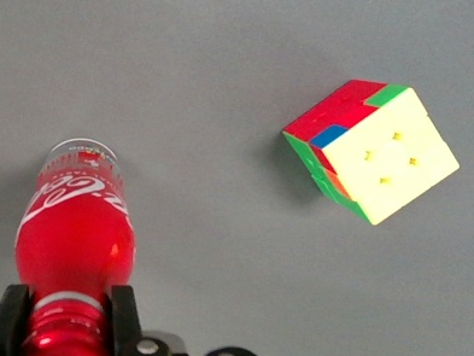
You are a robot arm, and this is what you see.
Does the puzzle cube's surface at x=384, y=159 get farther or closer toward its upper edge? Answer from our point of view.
closer
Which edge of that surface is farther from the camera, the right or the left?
the right edge
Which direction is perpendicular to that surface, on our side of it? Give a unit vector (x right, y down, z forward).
(0.27, 0.26, -0.93)
